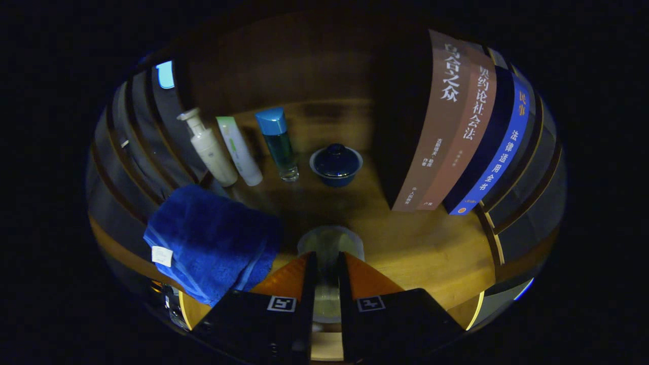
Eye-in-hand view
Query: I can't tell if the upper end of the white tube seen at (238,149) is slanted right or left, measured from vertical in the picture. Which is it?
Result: Left.
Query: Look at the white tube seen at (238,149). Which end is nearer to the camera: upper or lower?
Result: Upper.
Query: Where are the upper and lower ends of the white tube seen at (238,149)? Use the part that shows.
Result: (223,114) and (256,184)
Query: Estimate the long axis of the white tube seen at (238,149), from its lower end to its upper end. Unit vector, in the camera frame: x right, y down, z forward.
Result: x=-0.10, y=-0.72, z=-0.68
